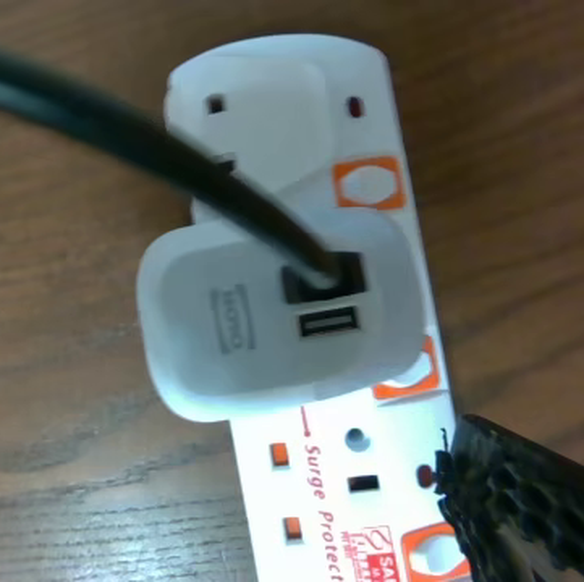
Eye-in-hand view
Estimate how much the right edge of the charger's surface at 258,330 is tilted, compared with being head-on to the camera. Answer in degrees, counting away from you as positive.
0
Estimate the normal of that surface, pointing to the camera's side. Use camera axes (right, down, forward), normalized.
[0.06, -0.02, -1.00]
